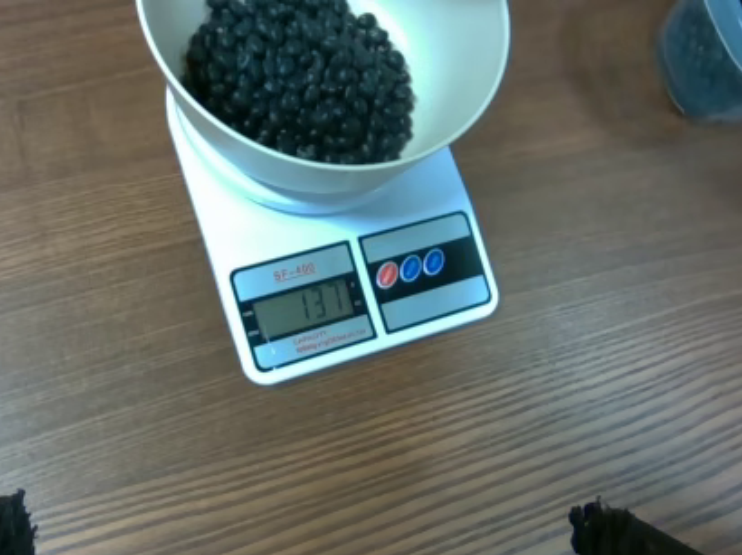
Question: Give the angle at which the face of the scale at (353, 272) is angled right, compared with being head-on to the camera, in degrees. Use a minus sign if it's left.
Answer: 16

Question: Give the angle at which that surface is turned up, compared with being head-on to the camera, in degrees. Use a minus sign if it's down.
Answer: 11

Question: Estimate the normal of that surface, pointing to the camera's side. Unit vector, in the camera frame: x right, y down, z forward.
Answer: [0.30, -0.17, -0.94]

